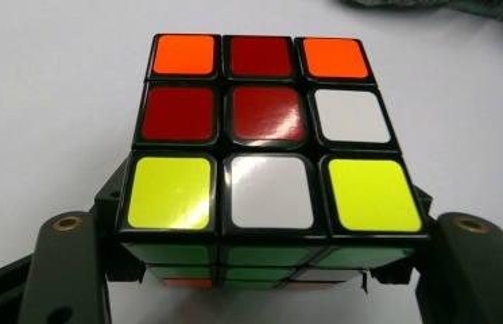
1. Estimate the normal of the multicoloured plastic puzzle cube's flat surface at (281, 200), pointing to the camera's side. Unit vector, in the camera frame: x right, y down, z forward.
(0.11, -0.50, -0.86)
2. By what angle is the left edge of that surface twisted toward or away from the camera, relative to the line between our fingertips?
0°.
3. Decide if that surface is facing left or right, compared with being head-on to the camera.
Right.
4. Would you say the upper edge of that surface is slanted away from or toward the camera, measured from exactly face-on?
Away.
